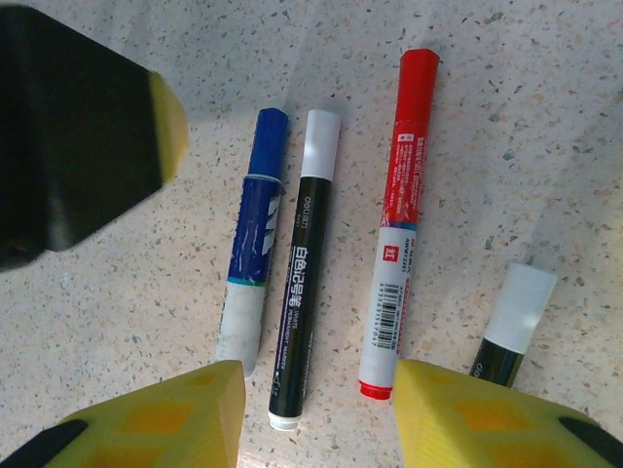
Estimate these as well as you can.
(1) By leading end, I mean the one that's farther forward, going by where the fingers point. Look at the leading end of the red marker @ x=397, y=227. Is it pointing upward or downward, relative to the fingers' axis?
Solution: Upward.
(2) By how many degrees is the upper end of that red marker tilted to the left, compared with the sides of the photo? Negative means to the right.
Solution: -8
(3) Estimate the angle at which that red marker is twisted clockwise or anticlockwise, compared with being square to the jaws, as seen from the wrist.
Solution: 10° clockwise.
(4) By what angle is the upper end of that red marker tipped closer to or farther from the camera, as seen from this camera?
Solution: 8° farther from the camera.
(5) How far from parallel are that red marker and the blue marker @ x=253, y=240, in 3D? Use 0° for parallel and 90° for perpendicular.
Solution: 1°.
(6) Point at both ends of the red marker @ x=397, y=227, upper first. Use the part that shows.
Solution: x=420, y=49 and x=374, y=399
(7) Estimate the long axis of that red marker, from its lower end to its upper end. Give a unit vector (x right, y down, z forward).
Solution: x=0.14, y=-0.99, z=0.07
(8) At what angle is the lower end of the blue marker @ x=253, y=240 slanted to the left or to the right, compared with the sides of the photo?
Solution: 8° to the left.
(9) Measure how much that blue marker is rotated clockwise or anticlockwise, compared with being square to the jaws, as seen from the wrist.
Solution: 10° clockwise.
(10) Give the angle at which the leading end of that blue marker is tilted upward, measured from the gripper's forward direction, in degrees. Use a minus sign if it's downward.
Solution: 59
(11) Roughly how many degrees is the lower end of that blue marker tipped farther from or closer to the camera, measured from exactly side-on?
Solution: 3° closer to the camera.
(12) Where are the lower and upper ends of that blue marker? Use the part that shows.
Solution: x=234, y=375 and x=273, y=108
